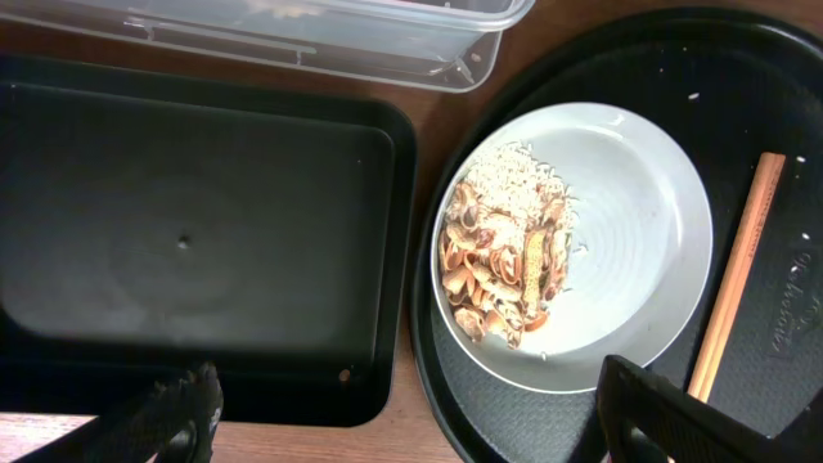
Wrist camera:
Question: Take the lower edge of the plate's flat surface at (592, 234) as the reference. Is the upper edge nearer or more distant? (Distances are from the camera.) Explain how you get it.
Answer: Normal (right, down, forward): x=0.11, y=0.14, z=-0.98
Result: Nearer.

